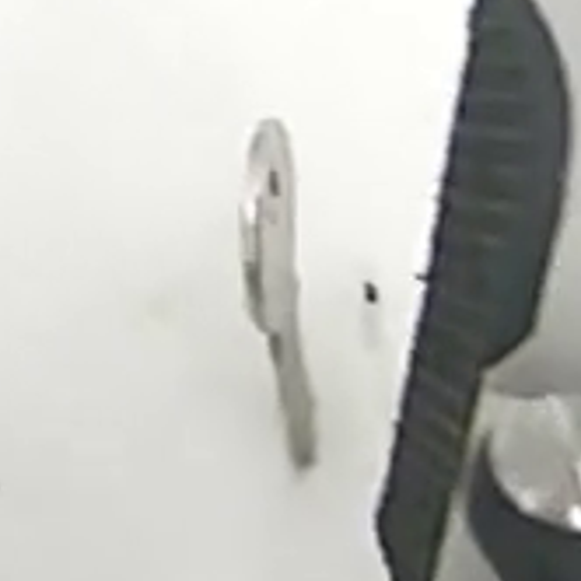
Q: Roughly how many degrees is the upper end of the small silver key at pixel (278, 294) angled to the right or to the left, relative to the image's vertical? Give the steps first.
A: Ends: upper (256, 118); lower (301, 474)
Result: left by 7°
